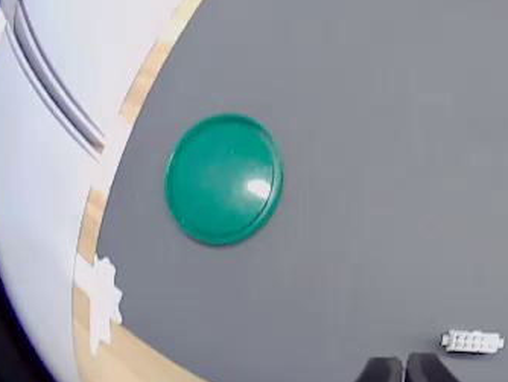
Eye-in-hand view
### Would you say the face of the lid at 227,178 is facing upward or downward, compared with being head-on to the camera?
upward

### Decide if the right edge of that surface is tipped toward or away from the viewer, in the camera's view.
toward the viewer

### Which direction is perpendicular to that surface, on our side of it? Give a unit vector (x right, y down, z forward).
x=-0.34, y=-0.35, z=-0.87

